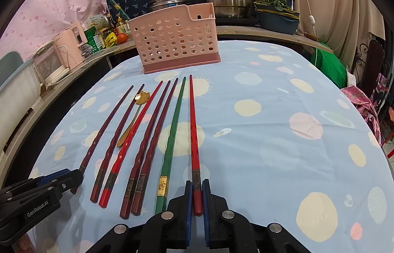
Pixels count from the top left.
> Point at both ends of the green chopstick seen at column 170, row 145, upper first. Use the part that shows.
column 185, row 77 and column 159, row 215
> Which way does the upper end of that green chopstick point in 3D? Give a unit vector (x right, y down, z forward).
x=0.03, y=-0.68, z=0.73
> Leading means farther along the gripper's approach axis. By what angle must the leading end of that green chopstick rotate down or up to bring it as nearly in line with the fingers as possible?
turn it down by 36 degrees
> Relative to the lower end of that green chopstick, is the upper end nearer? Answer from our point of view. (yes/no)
no
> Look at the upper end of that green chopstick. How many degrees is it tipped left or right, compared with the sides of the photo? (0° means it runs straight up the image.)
right by 10 degrees
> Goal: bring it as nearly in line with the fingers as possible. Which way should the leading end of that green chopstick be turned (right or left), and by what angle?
turn it left by 2 degrees
